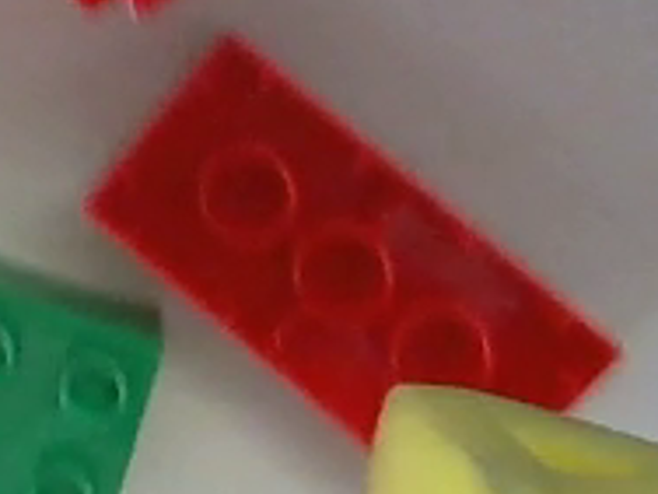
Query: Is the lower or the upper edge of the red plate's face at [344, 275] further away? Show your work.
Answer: Normal (right, down, forward): x=0.14, y=0.20, z=-0.97
Result: lower
